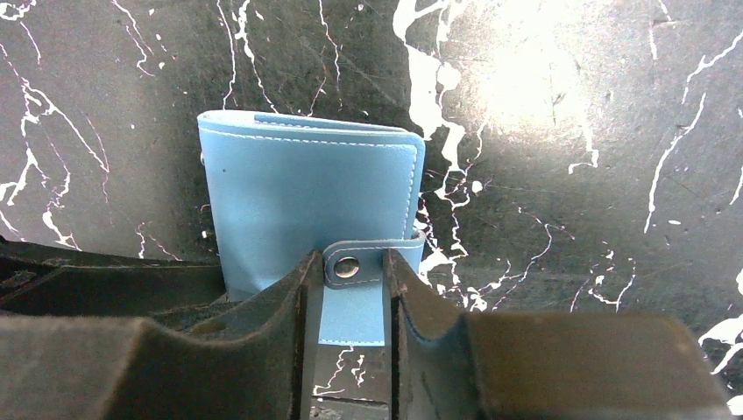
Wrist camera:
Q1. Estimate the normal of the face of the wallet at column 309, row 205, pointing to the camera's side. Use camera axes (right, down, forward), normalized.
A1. (-0.04, 0.51, -0.86)

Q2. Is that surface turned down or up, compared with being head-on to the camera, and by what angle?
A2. 30 degrees down.

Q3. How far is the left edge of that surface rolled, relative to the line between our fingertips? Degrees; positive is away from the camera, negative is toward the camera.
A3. 3

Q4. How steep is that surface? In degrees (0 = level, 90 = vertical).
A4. 3 degrees.

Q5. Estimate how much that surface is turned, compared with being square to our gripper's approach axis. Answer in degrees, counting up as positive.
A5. 19

